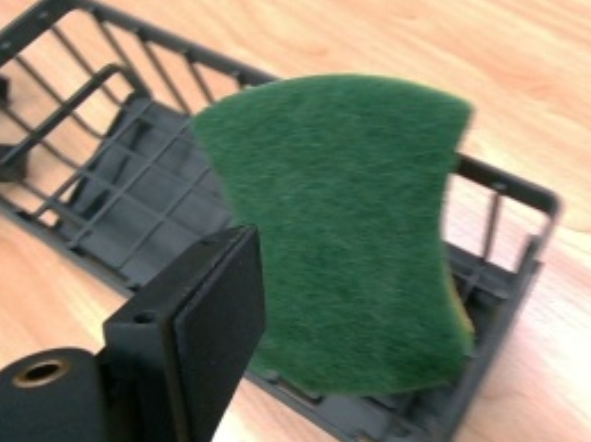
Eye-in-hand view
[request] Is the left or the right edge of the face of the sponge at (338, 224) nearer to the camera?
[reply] Right
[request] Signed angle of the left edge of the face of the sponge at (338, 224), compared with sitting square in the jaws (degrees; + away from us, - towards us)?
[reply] 1
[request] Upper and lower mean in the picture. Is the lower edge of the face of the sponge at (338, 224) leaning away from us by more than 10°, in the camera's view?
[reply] Yep
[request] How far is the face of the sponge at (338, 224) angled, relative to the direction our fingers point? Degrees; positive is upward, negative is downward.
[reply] -2
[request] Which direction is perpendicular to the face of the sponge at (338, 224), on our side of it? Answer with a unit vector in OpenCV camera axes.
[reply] [-0.22, 0.31, -0.92]
